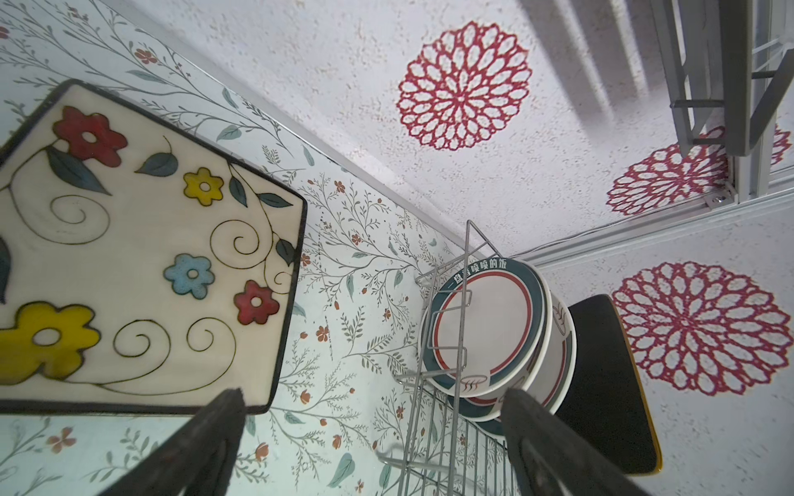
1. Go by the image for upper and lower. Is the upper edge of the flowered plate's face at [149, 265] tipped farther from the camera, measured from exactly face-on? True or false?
True.
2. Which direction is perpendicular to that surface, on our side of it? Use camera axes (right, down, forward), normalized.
(0.71, -0.32, -0.63)
